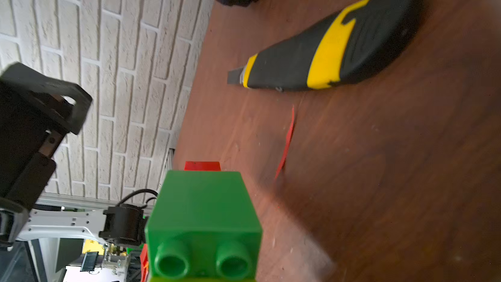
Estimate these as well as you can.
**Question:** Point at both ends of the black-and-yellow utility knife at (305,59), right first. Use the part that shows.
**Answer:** (419,28) and (227,79)

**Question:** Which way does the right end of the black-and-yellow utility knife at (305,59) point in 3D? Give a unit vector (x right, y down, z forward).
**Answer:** x=0.49, y=0.16, z=-0.85

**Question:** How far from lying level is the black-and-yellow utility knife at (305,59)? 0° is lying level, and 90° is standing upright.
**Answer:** 2°.

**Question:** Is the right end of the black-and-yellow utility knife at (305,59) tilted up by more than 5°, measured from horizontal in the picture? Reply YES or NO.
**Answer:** YES

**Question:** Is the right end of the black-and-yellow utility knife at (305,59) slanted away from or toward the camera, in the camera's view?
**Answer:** Toward.

